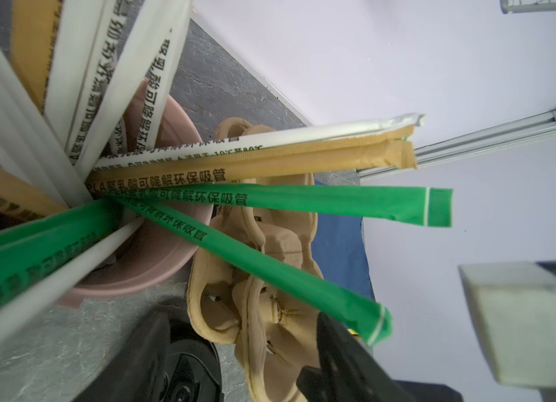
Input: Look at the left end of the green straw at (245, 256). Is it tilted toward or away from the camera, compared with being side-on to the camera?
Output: away
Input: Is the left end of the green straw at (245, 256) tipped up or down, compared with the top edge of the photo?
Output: up
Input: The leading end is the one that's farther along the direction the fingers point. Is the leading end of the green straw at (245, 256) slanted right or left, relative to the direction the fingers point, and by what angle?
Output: 55° left
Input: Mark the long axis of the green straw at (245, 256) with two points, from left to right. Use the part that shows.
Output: (121, 193) and (391, 330)
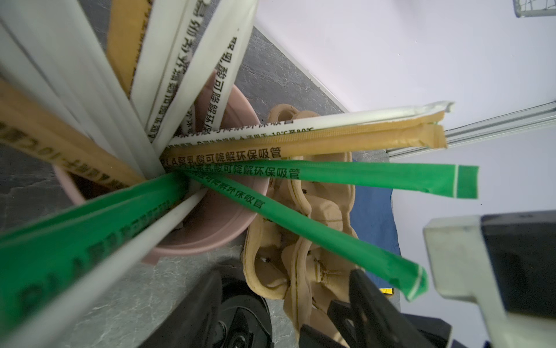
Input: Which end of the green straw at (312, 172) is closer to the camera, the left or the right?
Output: right
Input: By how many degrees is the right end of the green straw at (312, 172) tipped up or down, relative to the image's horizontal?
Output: 3° down
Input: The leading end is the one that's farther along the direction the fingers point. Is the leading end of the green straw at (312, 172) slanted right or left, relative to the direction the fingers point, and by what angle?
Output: 71° left
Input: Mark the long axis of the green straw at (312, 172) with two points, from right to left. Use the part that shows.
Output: (478, 179) and (182, 166)
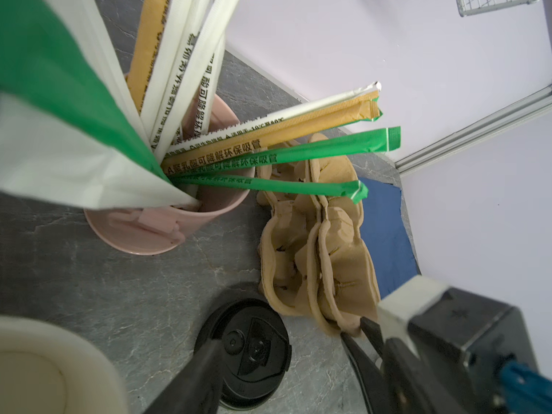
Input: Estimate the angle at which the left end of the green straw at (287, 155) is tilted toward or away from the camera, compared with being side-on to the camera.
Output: 21° away
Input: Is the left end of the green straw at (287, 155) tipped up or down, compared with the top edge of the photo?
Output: down
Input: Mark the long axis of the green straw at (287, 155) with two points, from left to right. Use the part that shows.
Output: (174, 172) and (400, 137)
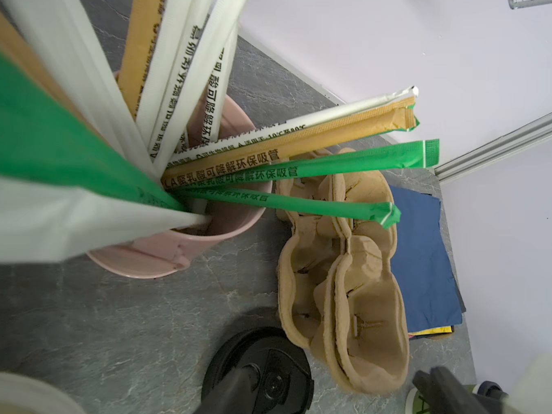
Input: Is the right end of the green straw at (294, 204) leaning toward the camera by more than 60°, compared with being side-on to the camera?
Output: no
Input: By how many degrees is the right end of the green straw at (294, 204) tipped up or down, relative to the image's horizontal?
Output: 8° down
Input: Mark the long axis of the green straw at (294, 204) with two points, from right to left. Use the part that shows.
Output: (400, 218) and (175, 187)
